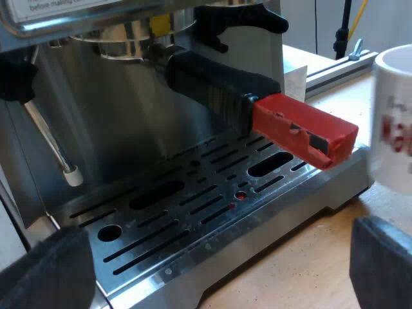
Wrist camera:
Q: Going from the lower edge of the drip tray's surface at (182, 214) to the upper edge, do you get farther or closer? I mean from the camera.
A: farther
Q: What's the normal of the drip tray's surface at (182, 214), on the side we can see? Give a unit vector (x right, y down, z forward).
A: x=-0.04, y=-0.82, z=-0.57
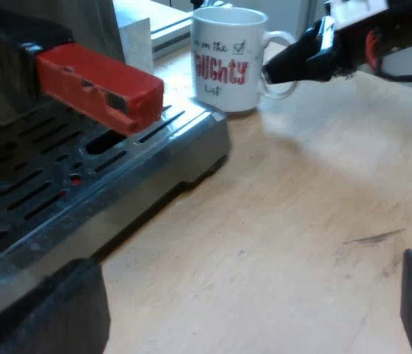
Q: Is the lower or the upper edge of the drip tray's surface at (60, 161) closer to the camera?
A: lower
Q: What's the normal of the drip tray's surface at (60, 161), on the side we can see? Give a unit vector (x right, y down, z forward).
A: x=0.04, y=-0.76, z=-0.64
